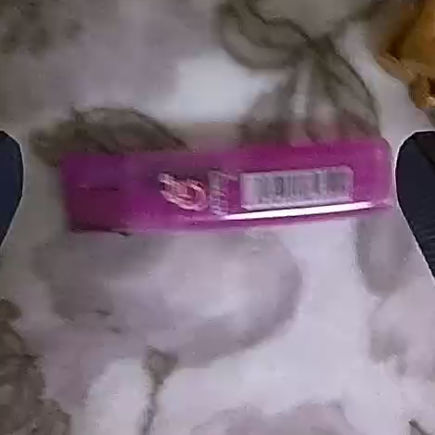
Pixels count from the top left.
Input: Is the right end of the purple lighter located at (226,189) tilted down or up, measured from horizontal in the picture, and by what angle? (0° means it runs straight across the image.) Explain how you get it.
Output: Ends: right (392,171); left (60,195)
Result: up by 4 degrees
